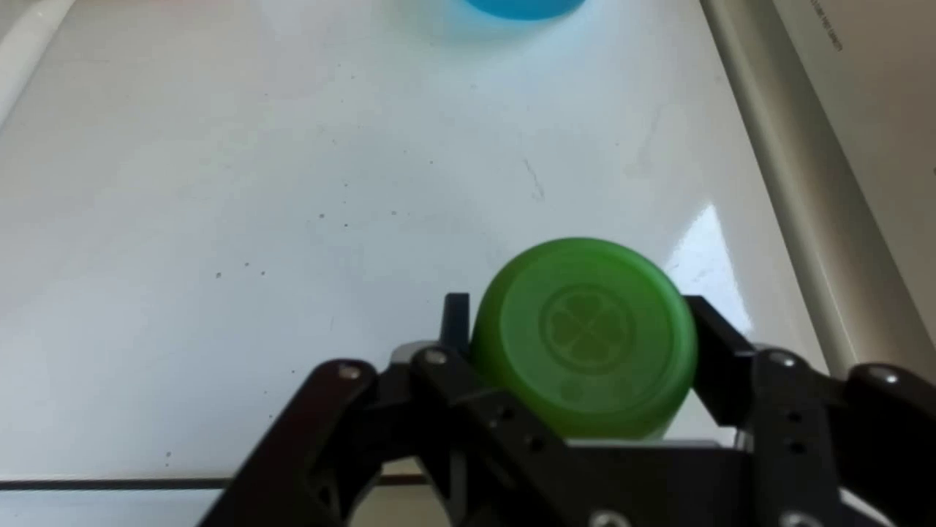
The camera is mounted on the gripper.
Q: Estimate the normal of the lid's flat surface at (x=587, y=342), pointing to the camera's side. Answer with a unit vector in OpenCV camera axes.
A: [-0.03, -0.47, -0.88]
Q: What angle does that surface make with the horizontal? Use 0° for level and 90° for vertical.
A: 1 deg
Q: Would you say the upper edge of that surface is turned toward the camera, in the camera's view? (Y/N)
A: N
